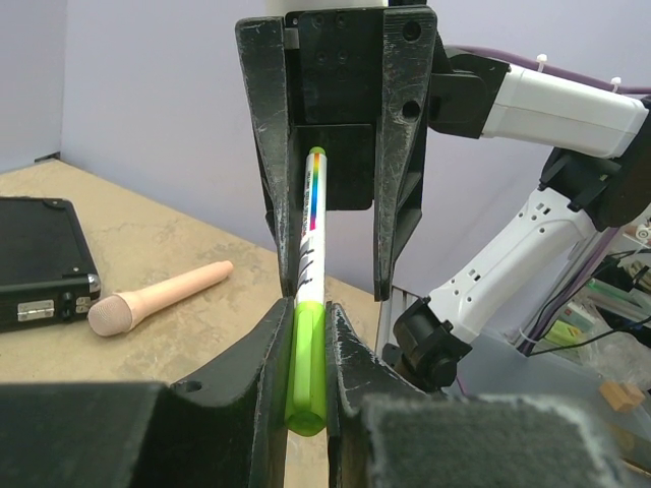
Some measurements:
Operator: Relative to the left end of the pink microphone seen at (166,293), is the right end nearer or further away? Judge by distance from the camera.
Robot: further away
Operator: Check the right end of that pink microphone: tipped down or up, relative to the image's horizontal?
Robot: up
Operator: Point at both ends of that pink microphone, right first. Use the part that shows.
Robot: (232,265) and (90,325)
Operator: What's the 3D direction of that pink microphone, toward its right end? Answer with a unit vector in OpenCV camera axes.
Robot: (0.39, -0.21, 0.90)
